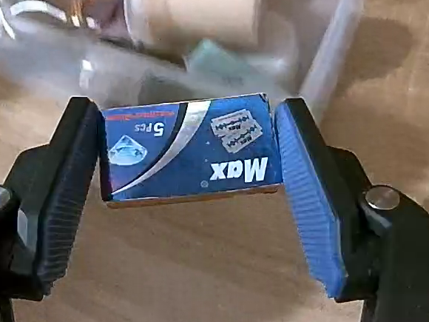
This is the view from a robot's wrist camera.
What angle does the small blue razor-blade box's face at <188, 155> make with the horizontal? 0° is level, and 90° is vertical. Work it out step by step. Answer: Normal (right, down, forward): [0.06, -0.21, -0.98]
Up: [-0.14, -0.55, -0.83]
Result: 24 deg
